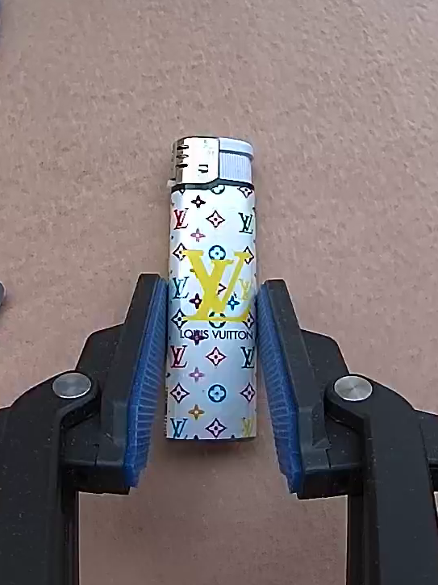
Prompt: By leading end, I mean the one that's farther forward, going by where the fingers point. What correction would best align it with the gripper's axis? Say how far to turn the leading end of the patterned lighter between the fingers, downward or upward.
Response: Turn it down by 52 degrees.

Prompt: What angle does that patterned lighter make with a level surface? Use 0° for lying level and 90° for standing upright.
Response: 3 degrees.

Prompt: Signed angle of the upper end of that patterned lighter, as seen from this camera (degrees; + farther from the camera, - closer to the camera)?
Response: 8

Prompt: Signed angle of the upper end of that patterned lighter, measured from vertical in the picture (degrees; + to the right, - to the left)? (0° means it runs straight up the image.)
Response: 1

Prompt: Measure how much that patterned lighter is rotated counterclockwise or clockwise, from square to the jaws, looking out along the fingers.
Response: CW by 1 degree.

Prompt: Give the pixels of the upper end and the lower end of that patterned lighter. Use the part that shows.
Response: (214, 136) and (210, 441)

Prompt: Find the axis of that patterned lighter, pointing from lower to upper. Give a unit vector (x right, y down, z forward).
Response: x=0.01, y=-0.99, z=0.12

